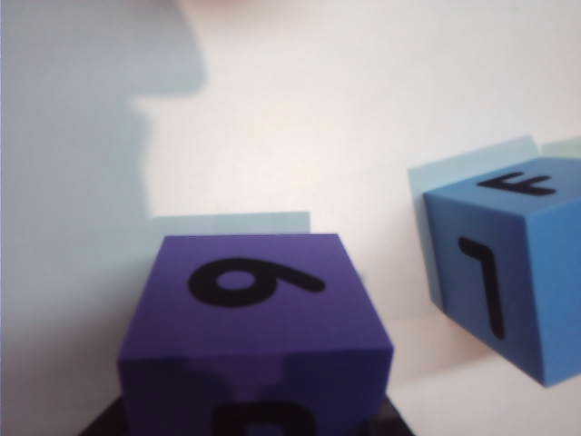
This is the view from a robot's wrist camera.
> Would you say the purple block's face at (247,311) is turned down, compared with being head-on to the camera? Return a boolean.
false
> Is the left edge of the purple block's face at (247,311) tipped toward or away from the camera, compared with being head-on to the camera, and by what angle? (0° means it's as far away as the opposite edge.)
0°
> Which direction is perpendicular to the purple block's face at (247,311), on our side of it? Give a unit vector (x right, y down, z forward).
[0.05, -0.93, -0.37]
